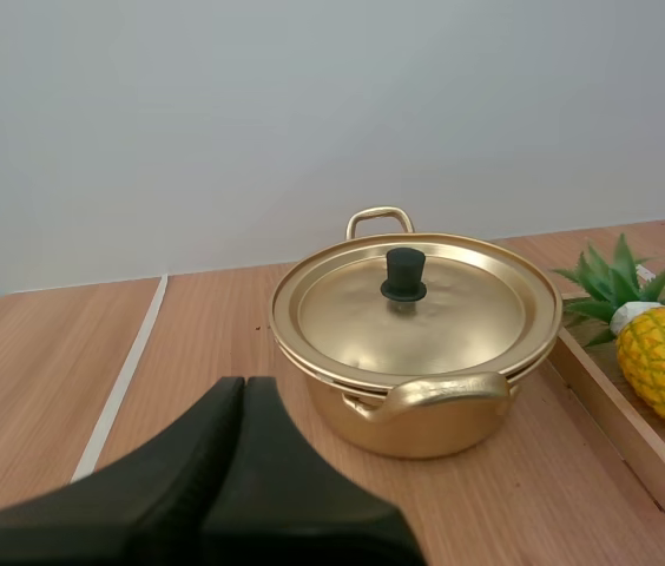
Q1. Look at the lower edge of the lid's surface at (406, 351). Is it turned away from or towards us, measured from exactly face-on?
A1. towards

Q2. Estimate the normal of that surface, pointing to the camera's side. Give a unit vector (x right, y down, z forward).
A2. x=-0.10, y=-0.85, z=-0.51

